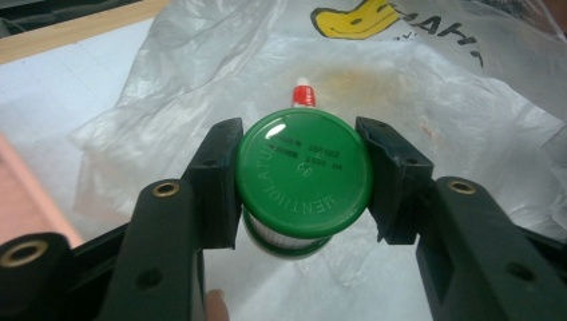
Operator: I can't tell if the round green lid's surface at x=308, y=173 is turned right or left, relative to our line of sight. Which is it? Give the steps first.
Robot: Normal (right, down, forward): (0.07, -0.38, -0.92)
Result: Right.
